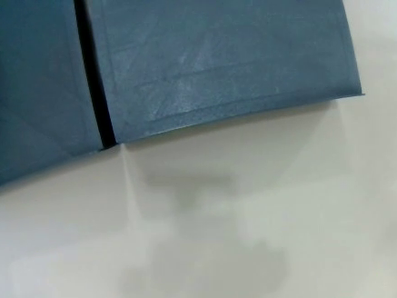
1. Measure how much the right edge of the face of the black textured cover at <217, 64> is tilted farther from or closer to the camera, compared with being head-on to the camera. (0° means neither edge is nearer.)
Farther by 6 degrees.
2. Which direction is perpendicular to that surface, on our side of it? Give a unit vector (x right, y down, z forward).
x=0.04, y=0.01, z=-1.00
